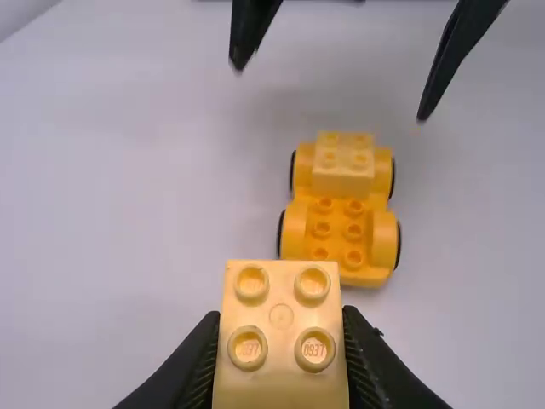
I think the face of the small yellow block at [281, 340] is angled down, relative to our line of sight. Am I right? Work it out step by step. Normal (right, down, forward): [-0.03, -0.58, -0.81]
Result: No
